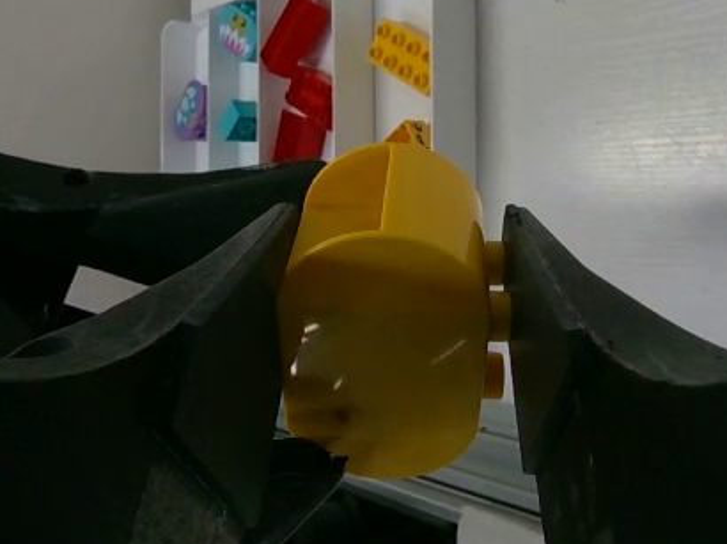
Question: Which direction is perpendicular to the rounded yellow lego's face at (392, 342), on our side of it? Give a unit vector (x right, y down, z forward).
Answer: (-0.08, 0.57, -0.81)

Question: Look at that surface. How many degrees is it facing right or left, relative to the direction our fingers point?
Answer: 0 degrees

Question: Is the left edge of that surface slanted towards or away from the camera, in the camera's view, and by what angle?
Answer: 3 degrees away from the camera

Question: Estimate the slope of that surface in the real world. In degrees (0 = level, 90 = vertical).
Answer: 49 degrees

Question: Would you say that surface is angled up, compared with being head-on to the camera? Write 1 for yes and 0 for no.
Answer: 0

